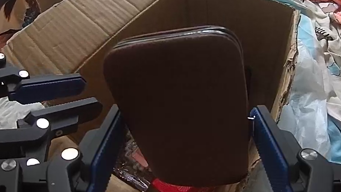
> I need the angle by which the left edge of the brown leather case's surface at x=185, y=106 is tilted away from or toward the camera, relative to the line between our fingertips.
away from the camera by 7°
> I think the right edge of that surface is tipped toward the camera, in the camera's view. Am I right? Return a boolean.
true
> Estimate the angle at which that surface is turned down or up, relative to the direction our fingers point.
down by 11°
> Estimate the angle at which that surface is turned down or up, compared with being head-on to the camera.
down by 40°
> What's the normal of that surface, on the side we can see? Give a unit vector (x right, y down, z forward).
[-0.20, 0.60, -0.78]
